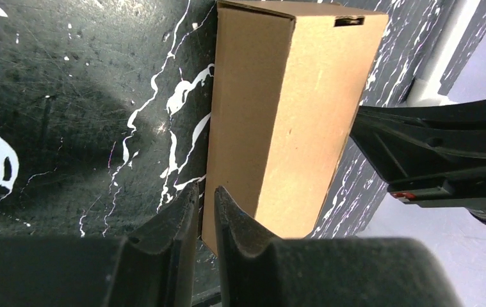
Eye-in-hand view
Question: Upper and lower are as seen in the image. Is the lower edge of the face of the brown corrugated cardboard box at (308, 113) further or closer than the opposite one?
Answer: Further

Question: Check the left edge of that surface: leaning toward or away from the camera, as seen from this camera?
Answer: Toward

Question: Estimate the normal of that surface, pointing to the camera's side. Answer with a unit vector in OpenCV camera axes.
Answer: (0.69, 0.44, -0.57)

